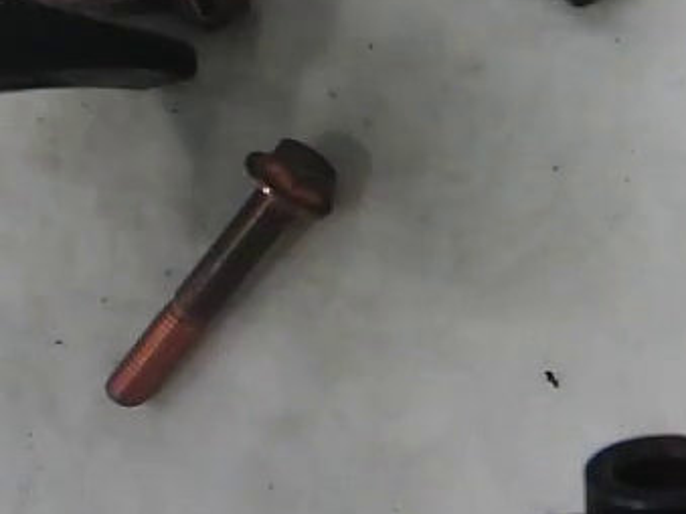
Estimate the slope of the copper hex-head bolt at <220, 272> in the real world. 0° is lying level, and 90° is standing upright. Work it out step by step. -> Ends: upper <315, 151>; lower <119, 403>
Axis, lower to upper (right, down, forward): (0.56, -0.73, -0.40)
Up: (-0.49, -0.04, -0.87)
Result: 5 deg
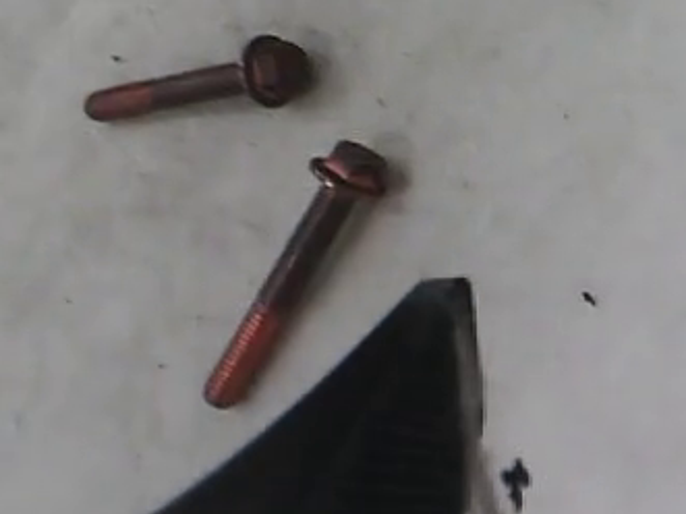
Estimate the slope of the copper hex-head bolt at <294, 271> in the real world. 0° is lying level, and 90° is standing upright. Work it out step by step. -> Ends: upper <365, 147>; lower <217, 407>
Axis, lower to upper (right, down, forward): (0.44, -0.83, -0.36)
Up: (-0.58, -0.08, -0.81)
Result: 6 deg
